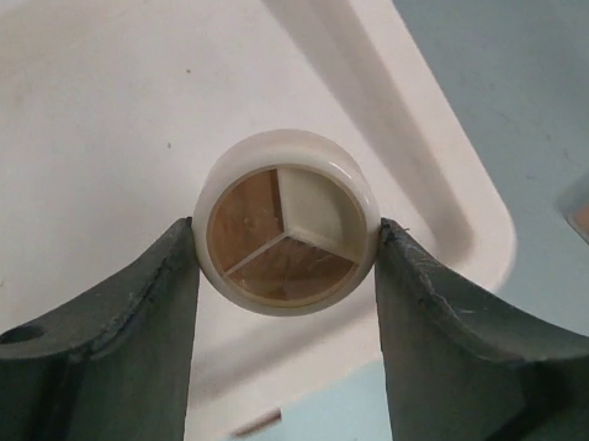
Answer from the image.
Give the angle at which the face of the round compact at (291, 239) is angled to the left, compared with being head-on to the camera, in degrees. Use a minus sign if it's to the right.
2
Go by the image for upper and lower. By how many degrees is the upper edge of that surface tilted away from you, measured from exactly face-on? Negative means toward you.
-14
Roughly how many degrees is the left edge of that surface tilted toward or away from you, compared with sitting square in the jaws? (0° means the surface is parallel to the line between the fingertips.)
away by 2 deg
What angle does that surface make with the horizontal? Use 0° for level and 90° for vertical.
17 deg
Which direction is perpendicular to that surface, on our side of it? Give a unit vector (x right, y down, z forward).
[-0.04, 0.20, -0.98]
